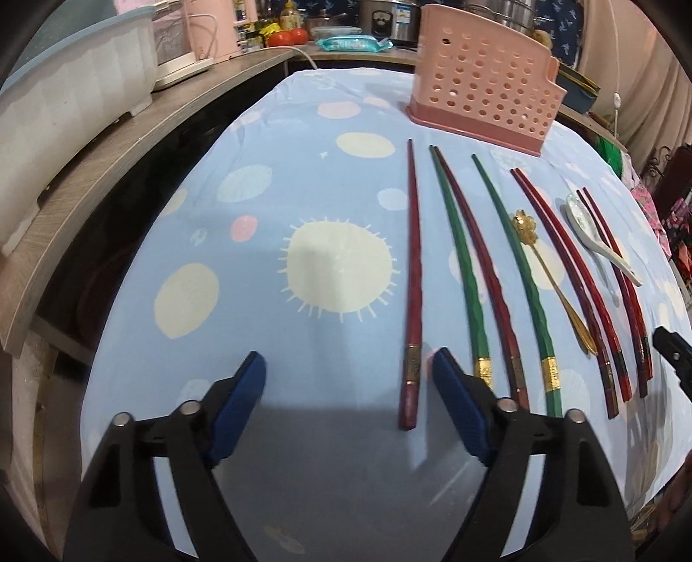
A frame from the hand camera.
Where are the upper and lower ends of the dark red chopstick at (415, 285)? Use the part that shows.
(409, 139) and (406, 430)

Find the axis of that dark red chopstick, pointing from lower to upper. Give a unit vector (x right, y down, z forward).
x=0.15, y=-0.84, z=0.53

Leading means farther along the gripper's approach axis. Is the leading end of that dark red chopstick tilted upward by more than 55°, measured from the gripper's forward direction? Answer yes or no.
No.

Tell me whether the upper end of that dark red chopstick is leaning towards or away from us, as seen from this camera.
Away.

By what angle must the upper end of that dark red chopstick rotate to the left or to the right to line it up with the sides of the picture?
Turn it left by 1°.

